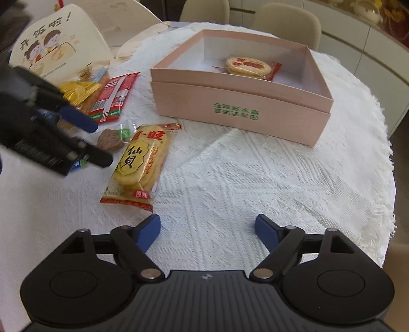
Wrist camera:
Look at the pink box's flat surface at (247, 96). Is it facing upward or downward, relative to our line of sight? down
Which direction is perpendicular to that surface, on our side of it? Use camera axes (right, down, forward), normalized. [-0.29, 0.71, -0.64]
